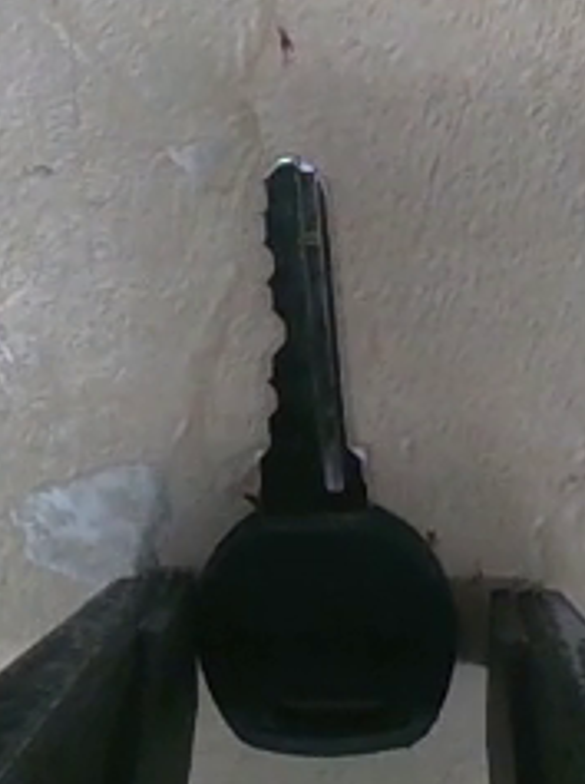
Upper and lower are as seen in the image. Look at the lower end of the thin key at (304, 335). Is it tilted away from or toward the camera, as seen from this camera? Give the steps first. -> Ends: lower (315, 510); upper (293, 159)
Axis, upper to lower (right, down, forward): [0.06, 0.94, 0.34]
Result: away
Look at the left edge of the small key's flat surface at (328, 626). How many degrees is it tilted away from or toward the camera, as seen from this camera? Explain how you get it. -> Normal (right, down, forward): [-0.07, 0.30, -0.95]
Result: away by 3 degrees
